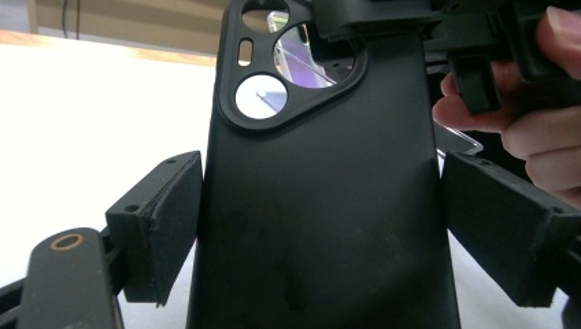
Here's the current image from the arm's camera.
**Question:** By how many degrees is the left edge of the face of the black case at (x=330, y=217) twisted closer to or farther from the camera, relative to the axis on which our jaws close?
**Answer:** 0°

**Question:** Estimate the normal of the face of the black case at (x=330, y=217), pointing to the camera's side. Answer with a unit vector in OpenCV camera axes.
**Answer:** x=0.00, y=-0.28, z=-0.96

